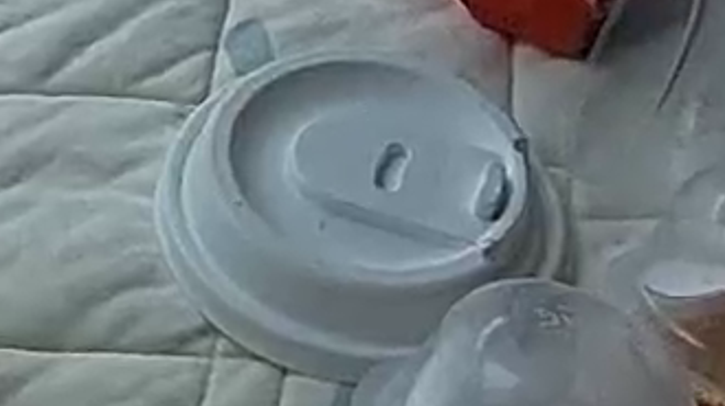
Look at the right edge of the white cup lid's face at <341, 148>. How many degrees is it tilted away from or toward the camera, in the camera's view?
6 deg away.
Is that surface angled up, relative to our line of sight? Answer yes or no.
Yes.
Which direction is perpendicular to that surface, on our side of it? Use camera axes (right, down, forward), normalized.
[0.08, -0.67, -0.74]
